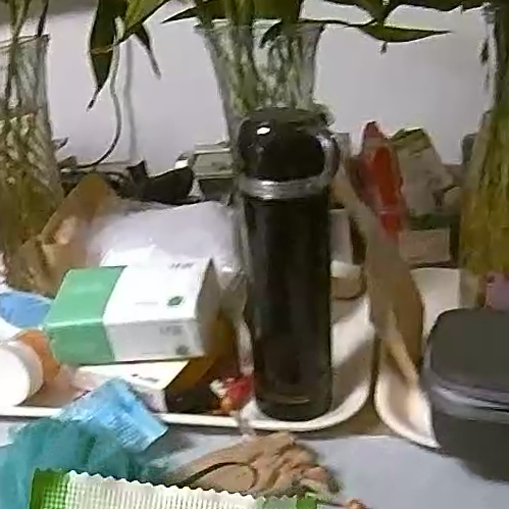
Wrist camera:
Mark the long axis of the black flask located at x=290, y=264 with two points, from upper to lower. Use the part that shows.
x=285, y=109 and x=290, y=421
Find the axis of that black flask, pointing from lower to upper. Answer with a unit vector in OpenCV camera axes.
x=-0.03, y=-0.91, z=-0.41
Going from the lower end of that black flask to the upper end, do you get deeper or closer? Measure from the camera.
Closer
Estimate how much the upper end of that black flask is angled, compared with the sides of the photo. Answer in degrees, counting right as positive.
-1
